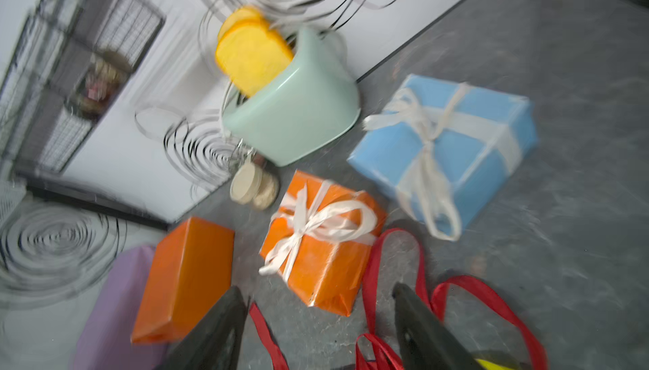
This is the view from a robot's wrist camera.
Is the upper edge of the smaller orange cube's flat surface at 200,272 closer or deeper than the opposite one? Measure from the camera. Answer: deeper
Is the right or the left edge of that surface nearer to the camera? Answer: left
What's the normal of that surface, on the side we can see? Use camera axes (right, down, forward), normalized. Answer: (0.79, -0.45, -0.41)
